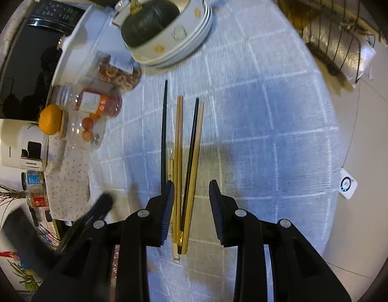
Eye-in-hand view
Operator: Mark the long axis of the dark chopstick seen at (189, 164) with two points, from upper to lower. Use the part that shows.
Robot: (198, 97) and (181, 231)
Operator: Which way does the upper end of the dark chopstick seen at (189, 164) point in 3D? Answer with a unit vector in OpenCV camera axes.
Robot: (0.13, -0.99, -0.03)
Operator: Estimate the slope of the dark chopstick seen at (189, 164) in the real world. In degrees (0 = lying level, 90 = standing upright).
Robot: 1 degree.
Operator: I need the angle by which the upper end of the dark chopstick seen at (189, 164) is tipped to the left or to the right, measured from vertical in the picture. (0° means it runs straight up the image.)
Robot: To the right by 7 degrees.
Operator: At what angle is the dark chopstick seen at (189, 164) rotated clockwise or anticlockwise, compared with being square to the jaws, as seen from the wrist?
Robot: Clockwise by 7 degrees.
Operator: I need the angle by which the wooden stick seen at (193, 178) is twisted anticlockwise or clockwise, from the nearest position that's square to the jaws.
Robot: Clockwise by 7 degrees.
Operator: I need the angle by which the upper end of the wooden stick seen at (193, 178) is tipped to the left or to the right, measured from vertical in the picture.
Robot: To the right by 7 degrees.
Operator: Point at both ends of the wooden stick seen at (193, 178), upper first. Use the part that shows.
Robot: (202, 101) and (183, 254)
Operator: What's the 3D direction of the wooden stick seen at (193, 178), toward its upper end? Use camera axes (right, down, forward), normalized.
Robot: (0.11, -0.99, -0.02)
